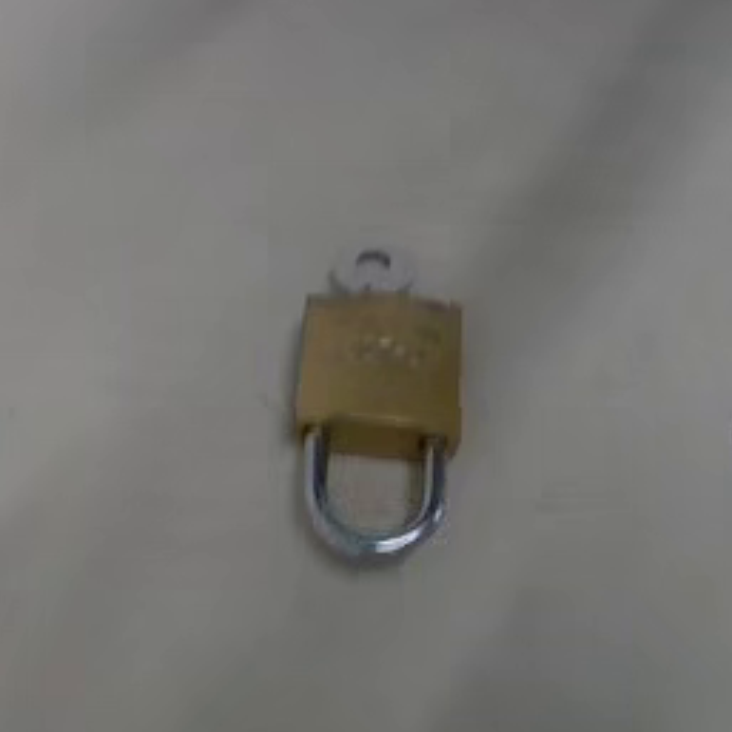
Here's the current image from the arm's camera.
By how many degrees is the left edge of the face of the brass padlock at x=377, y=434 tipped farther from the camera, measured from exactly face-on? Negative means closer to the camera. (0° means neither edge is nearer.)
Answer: -5
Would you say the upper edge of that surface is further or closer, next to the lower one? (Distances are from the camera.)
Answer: Further.
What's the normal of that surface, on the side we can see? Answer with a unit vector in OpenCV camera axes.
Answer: [0.07, -0.49, -0.87]
